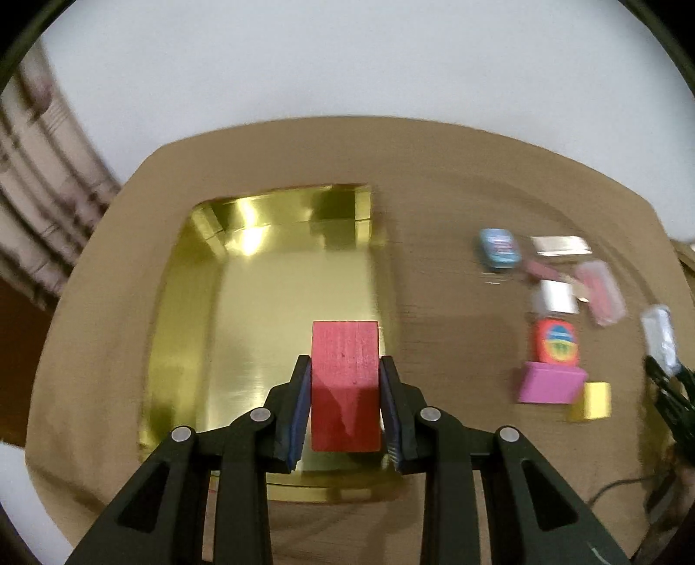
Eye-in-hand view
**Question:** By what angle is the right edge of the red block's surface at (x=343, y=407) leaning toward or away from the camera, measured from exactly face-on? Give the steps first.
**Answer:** Normal (right, down, forward): x=-0.04, y=-0.37, z=-0.93
Result: 3° toward

